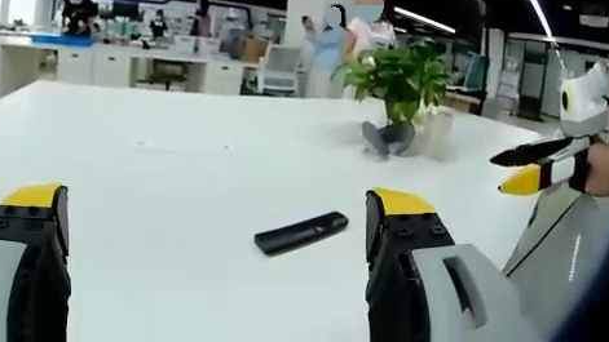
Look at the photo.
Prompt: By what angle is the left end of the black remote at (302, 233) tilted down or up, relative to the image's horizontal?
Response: down by 17 degrees

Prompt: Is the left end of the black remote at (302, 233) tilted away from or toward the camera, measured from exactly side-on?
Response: toward the camera

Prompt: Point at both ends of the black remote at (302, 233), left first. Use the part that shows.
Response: (256, 246) and (346, 218)

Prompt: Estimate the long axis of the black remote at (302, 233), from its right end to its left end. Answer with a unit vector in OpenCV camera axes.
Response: [-0.79, 0.13, -0.60]

